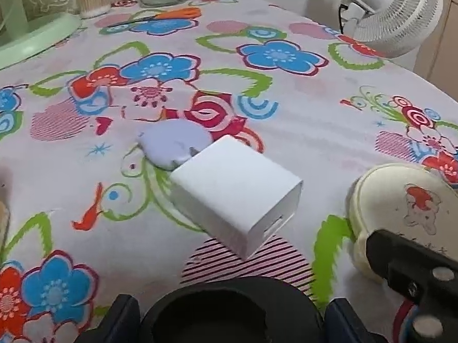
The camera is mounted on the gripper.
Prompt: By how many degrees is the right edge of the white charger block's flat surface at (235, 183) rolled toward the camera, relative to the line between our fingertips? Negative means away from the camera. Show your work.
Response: Normal (right, down, forward): (-0.02, -0.69, -0.72)
Line between the fingertips: (1.00, 0.01, 0.01)
Result: 2

